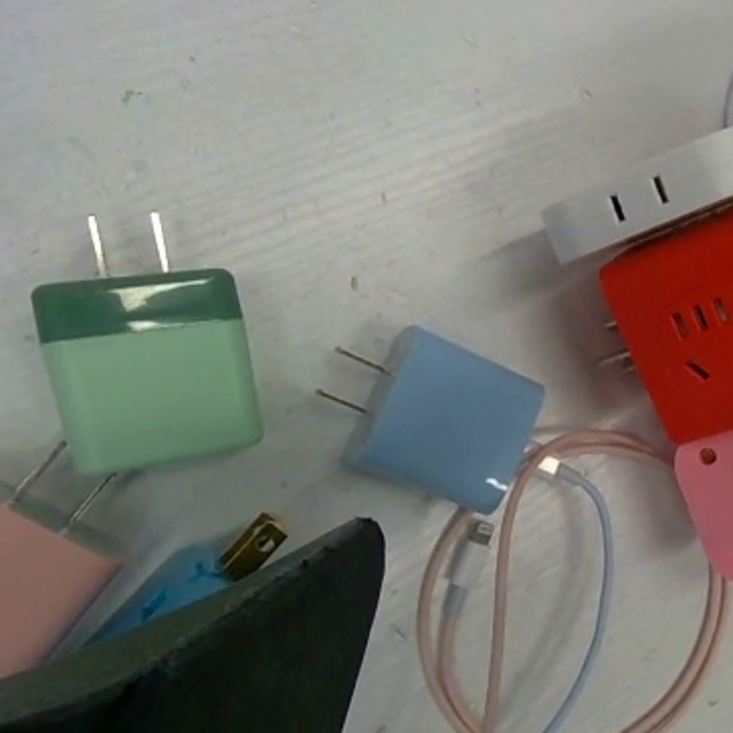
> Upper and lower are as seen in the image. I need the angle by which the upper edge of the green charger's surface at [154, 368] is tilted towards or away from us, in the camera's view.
1 deg towards
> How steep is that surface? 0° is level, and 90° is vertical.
2 deg
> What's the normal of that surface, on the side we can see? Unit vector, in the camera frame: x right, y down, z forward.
x=0.21, y=0.01, z=-0.98
